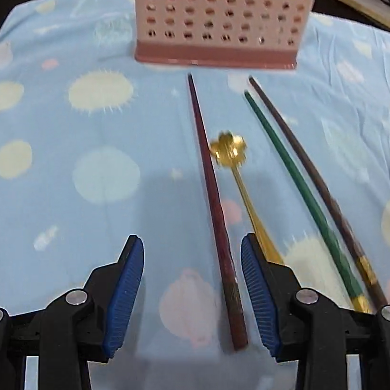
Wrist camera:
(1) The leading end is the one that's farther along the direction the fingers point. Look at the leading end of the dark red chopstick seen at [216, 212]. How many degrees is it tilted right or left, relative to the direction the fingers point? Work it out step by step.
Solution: Ends: upper [189, 73]; lower [241, 349]
Axis, lower to upper (right, down, forward): x=-0.12, y=-0.83, z=0.55
Fingers: x=-0.02, y=-0.36, z=0.93
Result: 8 degrees left
